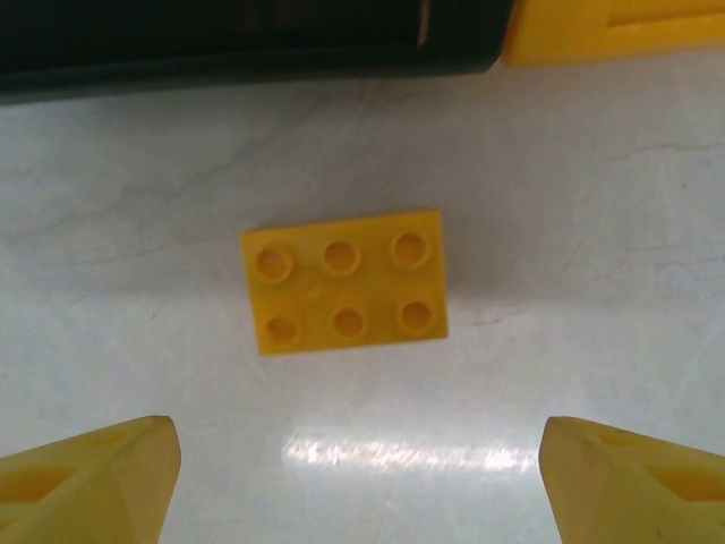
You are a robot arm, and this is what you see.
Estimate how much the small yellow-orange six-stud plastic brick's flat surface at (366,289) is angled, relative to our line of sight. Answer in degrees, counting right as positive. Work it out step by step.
Normal (right, down, forward): (-0.05, 0.18, -0.98)
Result: -2
